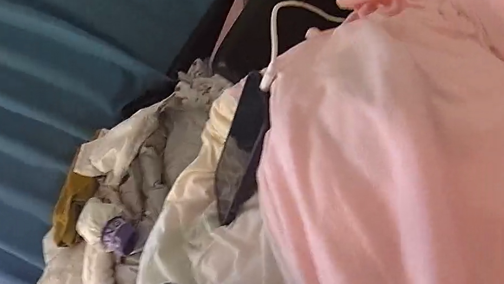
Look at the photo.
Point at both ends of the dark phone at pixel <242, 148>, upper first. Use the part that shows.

<260, 72> and <224, 225>

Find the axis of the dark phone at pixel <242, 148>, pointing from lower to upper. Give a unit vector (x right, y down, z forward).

(0.22, -0.87, -0.44)

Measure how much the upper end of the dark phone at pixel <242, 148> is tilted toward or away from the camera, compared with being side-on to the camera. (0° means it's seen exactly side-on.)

29° toward the camera.

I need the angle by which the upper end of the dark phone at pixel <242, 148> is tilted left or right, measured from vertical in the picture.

13° right.

